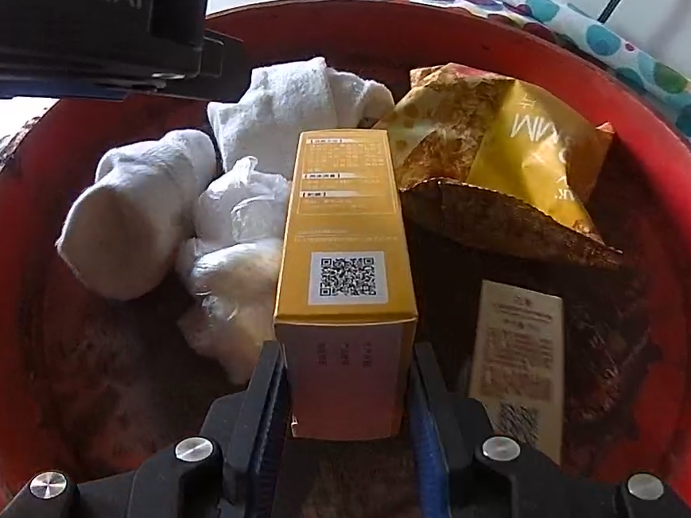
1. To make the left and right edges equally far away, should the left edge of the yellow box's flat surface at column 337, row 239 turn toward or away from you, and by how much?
Turn it 3 degrees toward me.
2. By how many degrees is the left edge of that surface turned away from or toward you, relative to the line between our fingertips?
1 degree away from me.
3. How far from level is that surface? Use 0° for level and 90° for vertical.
10 degrees.
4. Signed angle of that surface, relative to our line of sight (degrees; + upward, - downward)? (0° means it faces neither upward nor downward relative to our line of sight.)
49
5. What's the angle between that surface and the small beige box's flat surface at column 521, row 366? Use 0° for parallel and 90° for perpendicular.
9 degrees.
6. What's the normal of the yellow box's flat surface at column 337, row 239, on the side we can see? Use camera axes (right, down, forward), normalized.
(-0.02, -0.73, -0.69)
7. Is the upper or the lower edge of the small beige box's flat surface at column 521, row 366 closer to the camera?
The lower edge.
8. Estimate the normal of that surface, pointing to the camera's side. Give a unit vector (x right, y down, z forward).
(0.07, -0.63, -0.78)
